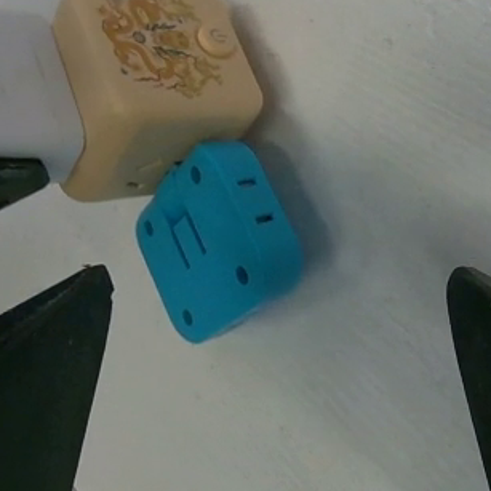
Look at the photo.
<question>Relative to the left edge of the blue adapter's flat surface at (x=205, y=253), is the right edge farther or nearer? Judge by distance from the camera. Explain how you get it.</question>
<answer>Normal (right, down, forward): x=-0.74, y=0.17, z=-0.65
Result: Nearer.</answer>
